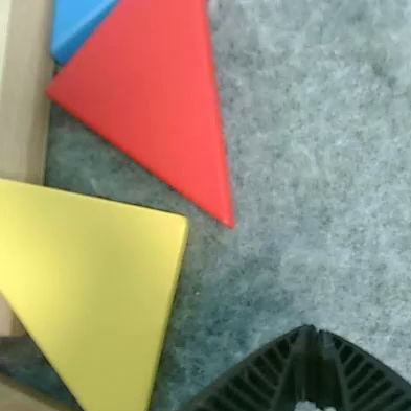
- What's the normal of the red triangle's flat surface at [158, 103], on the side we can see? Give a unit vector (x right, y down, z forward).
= (-0.31, -0.19, -0.93)
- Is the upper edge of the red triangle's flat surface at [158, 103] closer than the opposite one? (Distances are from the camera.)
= no
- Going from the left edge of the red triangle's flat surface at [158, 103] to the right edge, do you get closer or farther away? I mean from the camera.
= closer
